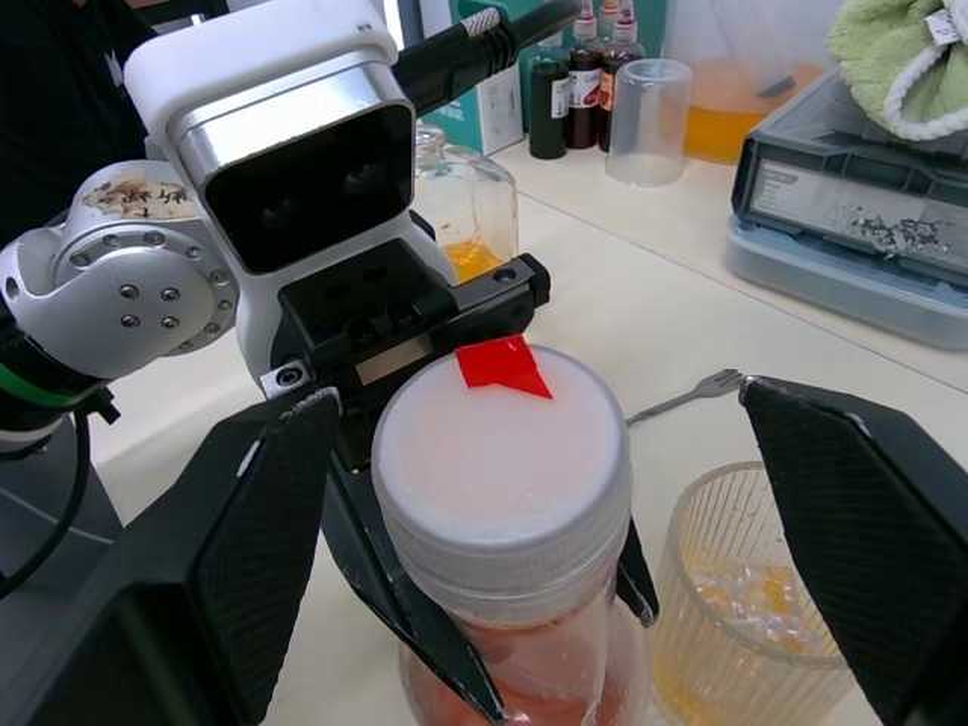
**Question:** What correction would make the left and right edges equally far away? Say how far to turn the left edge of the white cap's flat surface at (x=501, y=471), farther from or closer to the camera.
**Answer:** turn it closer to the camera by 5 degrees

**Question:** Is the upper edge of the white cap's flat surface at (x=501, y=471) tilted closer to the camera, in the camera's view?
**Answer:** no

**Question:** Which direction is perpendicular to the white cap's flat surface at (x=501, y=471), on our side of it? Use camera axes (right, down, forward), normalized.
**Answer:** (-0.09, -0.71, -0.70)

